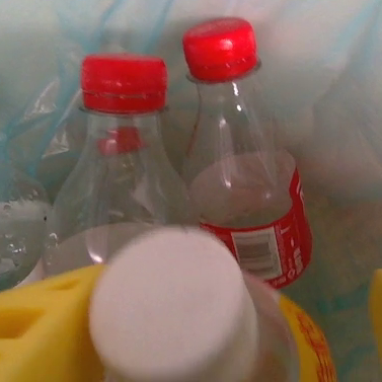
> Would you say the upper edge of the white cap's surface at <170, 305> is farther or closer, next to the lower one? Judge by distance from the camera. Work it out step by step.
Normal (right, down, forward): [-0.16, -0.58, -0.80]
Result: Farther
